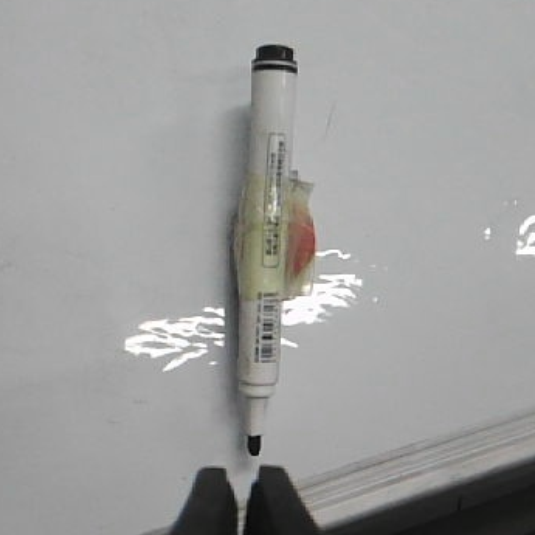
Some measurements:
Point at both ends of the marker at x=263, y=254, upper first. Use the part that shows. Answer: x=273, y=45 and x=253, y=455
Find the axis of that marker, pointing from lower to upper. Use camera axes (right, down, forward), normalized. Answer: [0.05, -0.99, -0.12]
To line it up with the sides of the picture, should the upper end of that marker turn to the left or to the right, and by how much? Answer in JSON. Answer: {"turn": "left", "degrees": 3}
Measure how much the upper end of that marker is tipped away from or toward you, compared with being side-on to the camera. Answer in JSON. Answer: {"direction": "toward", "degrees": 7}
